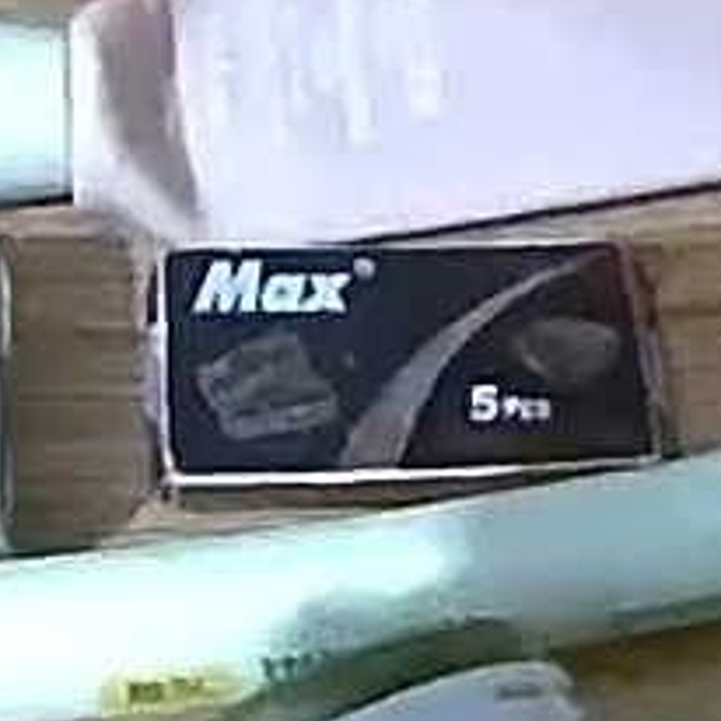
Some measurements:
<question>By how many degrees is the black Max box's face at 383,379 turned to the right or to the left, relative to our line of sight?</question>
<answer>3° to the right</answer>
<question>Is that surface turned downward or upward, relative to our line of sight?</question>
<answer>upward</answer>
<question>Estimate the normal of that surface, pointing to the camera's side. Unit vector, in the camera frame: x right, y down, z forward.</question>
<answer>x=0.04, y=-0.50, z=-0.86</answer>
